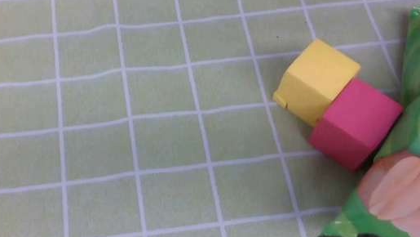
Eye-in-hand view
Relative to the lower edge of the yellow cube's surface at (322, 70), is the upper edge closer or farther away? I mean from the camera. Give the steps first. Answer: Normal (right, down, forward): (0.08, -0.48, -0.87)
Result: farther away
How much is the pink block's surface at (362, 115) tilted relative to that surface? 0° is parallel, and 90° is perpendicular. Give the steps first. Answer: Normal (right, down, forward): (0.06, -0.47, -0.88)
Other normal: (0.08, -0.48, -0.87)
Result: 1°
